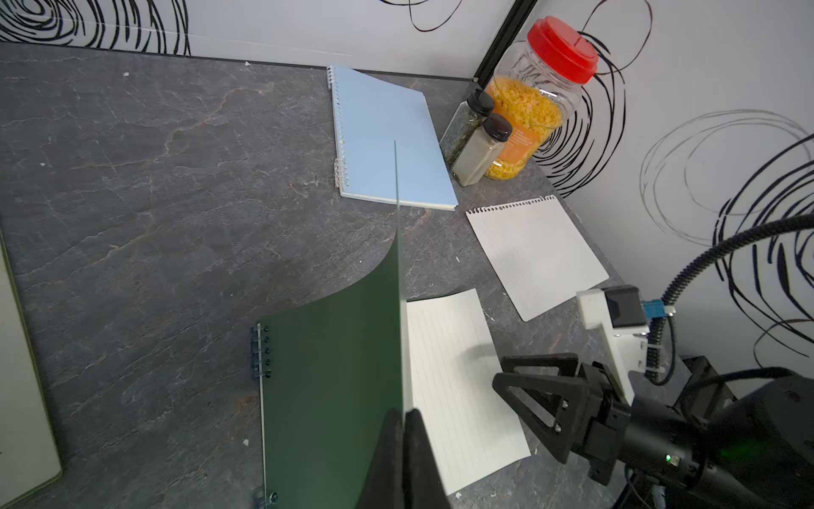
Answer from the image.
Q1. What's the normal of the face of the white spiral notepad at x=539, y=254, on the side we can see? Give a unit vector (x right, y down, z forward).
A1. x=0.37, y=-0.49, z=-0.79

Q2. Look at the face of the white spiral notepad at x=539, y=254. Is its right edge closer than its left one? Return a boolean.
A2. False

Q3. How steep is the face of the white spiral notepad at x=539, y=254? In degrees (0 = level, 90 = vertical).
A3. 0 deg.

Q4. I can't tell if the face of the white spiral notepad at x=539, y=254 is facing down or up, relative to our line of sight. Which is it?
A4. Up.

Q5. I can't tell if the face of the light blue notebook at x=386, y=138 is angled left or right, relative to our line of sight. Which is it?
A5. Right.

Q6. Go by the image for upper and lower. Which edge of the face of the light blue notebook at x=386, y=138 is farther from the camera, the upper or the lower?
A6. Upper.

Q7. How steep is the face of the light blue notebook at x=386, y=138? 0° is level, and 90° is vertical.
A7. 1 deg.

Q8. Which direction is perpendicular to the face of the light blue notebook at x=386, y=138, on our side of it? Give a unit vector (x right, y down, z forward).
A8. x=0.40, y=-0.48, z=-0.78

